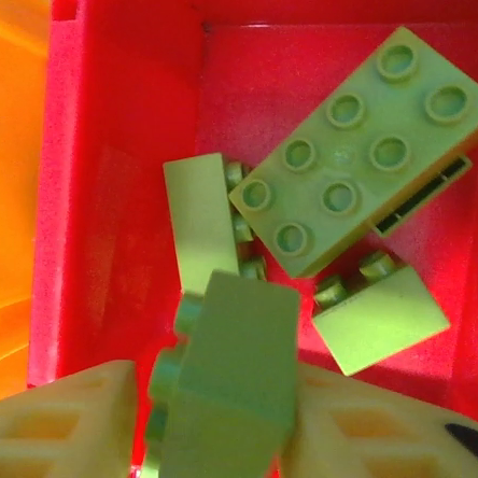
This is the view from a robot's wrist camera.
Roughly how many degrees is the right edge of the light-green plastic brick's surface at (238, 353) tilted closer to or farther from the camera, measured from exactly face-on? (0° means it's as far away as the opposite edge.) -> Farther by 10°.
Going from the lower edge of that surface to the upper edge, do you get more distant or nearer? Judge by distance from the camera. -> More distant.
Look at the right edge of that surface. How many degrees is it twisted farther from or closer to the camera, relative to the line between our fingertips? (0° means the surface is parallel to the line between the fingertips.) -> Farther by 5°.
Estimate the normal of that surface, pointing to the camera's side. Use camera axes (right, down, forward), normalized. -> (0.14, -0.69, -0.71)
